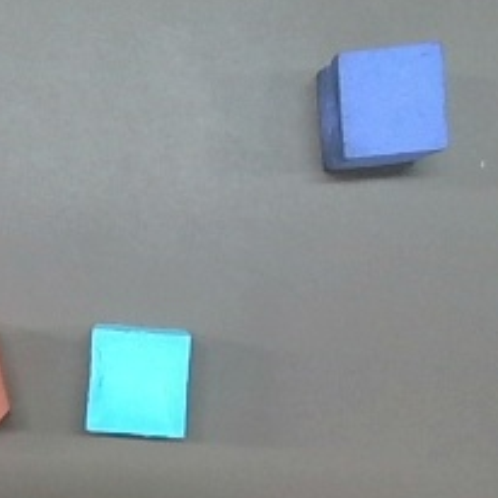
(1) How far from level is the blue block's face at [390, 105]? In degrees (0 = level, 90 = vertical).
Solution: 4 deg
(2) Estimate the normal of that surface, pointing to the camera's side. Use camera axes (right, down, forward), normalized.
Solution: x=0.06, y=0.02, z=-1.00
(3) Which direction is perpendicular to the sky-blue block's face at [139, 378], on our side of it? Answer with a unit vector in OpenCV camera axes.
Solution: x=0.09, y=0.00, z=-1.00
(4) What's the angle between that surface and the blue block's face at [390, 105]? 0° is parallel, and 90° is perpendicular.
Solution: 2 deg
